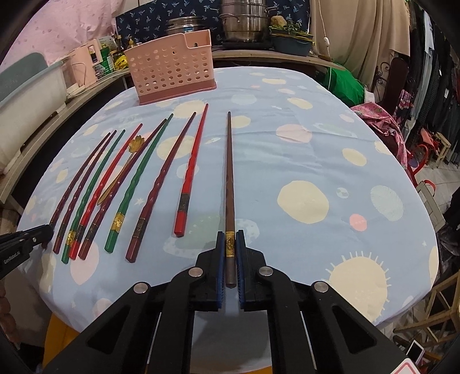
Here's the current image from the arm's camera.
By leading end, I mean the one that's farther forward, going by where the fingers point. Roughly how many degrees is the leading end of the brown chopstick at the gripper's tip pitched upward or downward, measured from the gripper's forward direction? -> Upward by 33 degrees
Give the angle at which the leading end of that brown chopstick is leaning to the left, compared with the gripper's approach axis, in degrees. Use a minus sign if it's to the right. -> 1
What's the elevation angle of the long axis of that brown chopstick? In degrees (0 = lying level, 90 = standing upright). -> 4 degrees
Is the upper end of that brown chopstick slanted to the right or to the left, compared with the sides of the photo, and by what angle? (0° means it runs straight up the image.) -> To the left by 1 degree
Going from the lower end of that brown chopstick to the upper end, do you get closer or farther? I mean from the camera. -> Farther
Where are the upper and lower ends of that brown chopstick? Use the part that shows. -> 228,111 and 231,288
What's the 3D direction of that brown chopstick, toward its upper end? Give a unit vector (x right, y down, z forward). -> x=-0.01, y=-0.72, z=0.70
